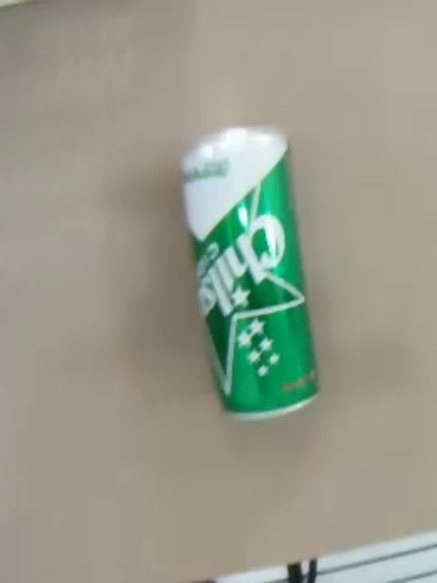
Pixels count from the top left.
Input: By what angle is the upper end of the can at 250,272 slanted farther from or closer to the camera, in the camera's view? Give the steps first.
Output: Ends: upper 237,128; lower 271,416
Axis, lower to upper (right, down, forward): [-0.15, -0.98, -0.12]
Result: Closer by 6°
